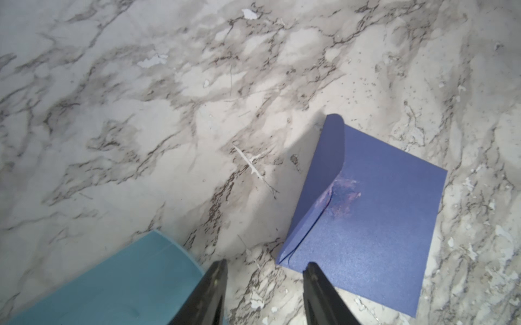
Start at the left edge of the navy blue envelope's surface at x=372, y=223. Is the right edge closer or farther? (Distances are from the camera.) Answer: Farther
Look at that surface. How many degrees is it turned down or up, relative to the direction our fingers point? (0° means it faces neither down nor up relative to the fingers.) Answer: 34 degrees up
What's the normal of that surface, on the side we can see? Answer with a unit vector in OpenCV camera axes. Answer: [0.10, -0.13, -0.99]
